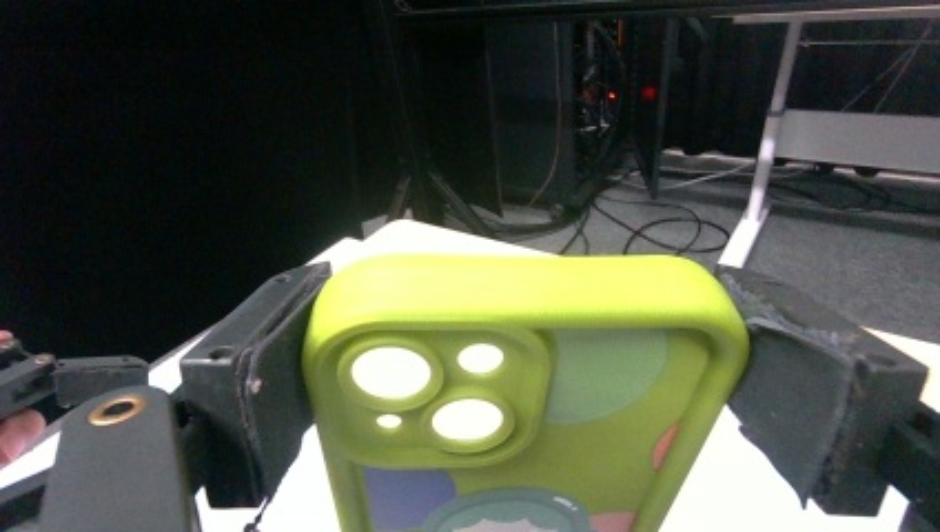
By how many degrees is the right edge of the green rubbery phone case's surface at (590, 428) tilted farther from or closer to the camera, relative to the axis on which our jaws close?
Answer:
farther by 3°
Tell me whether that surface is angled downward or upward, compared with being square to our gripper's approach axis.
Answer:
down
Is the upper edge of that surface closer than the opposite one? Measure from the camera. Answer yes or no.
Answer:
yes
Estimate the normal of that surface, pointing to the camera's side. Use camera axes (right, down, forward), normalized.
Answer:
(0.06, 0.51, -0.86)
